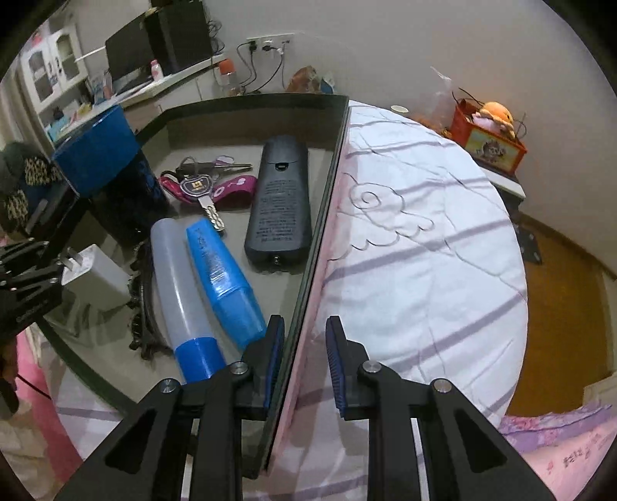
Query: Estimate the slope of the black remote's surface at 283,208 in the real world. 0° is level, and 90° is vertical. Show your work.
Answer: Normal (right, down, forward): [0.03, -0.52, -0.86]
Up: [-0.05, -0.58, -0.82]
Result: 6 deg.
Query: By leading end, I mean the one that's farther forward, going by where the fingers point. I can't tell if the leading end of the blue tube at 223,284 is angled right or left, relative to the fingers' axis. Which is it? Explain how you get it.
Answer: Ends: upper 194,222; lower 256,343
Axis, lower to upper (right, down, forward): [-0.56, -0.70, 0.44]
Fingers: [-0.02, -0.20, 0.98]
Result: Left.
